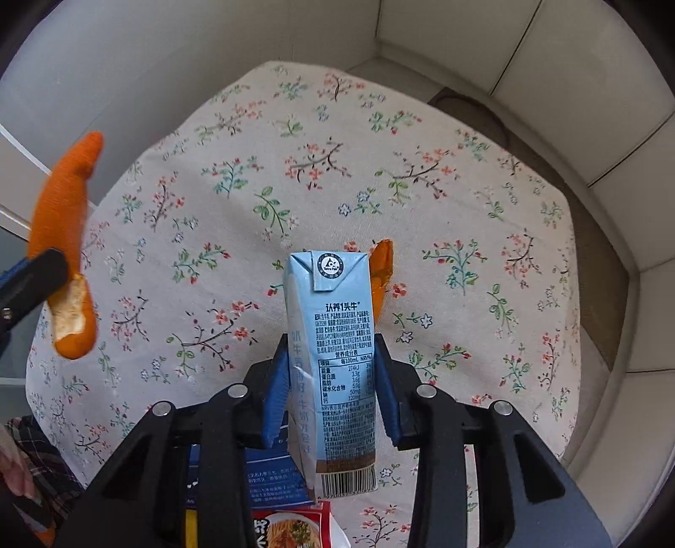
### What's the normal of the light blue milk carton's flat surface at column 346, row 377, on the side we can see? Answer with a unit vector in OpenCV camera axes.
(0.23, -0.14, -0.96)

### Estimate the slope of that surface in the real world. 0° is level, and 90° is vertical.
13°

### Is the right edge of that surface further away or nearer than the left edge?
Further away

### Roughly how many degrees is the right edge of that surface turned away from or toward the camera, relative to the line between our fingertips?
12° away

